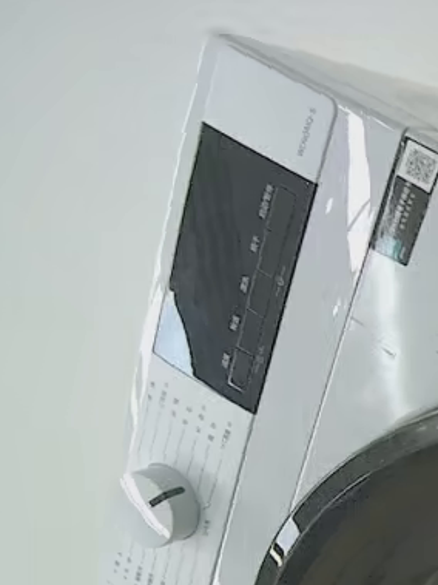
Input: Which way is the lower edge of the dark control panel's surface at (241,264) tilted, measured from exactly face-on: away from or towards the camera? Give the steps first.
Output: Normal (right, down, forward): (-0.68, 0.14, -0.72)
Result: away
